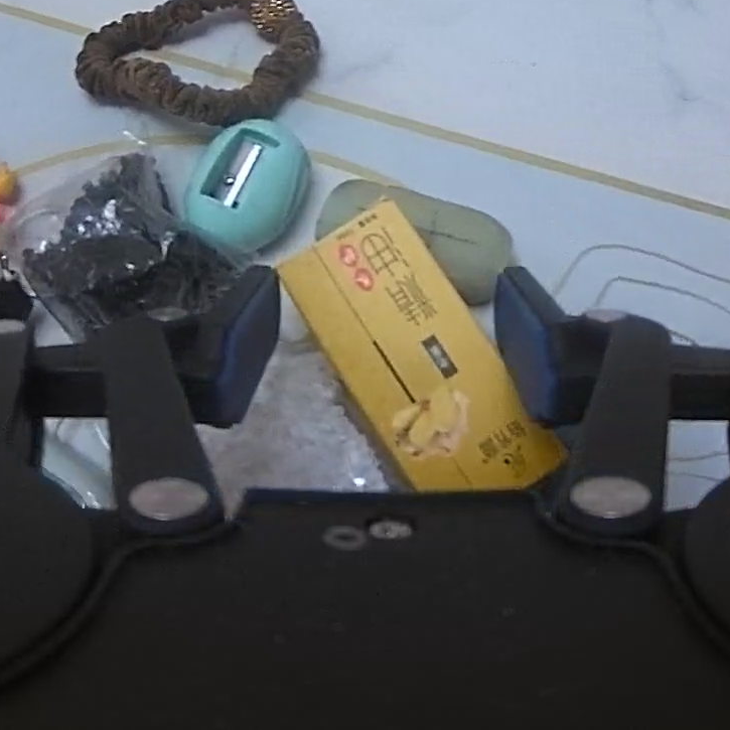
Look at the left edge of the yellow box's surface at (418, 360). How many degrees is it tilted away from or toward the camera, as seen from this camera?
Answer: Away from the camera by 1 deg.
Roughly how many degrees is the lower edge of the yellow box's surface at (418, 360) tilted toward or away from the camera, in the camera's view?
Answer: 0 deg.
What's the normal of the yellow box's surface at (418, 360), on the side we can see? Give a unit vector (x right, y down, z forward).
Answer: (-0.08, 0.00, -1.00)
